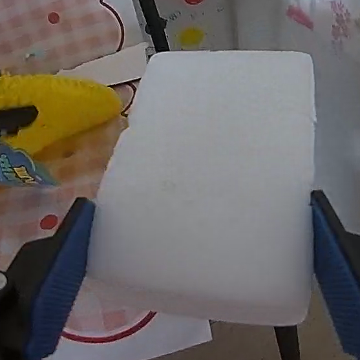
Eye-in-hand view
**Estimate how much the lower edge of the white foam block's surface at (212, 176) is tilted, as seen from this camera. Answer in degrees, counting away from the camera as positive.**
-35

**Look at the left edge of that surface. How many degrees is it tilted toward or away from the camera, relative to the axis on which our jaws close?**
8° away from the camera.

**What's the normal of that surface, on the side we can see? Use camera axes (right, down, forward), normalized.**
[-0.17, -0.56, -0.81]

